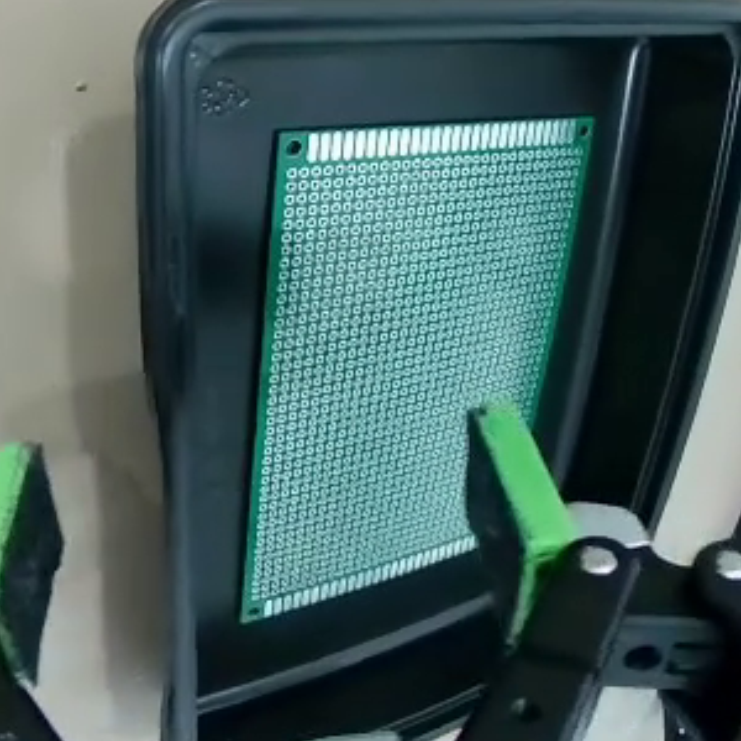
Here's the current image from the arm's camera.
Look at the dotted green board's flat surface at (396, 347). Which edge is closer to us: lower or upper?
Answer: The upper edge.
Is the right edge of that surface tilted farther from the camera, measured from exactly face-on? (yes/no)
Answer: Yes.
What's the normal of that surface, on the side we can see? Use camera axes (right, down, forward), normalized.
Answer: x=0.53, y=0.46, z=-0.71
